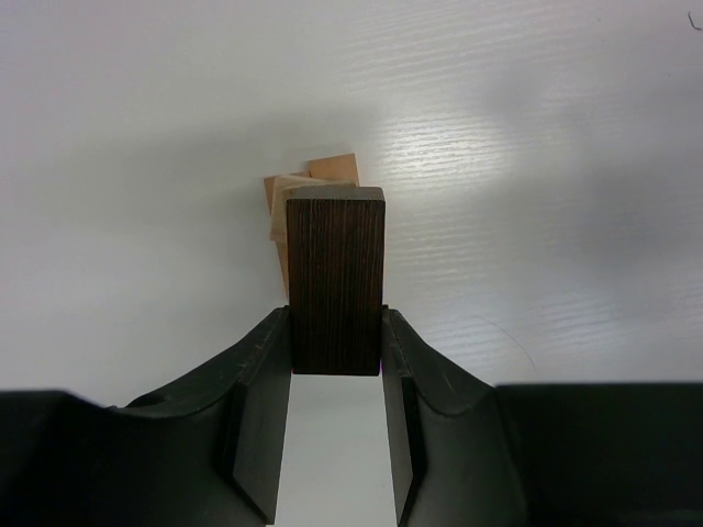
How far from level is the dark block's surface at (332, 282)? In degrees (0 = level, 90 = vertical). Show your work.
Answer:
Normal (right, down, forward): (-0.05, 0.28, -0.96)
Up: (-0.02, 0.23, -0.97)
Result: 3°
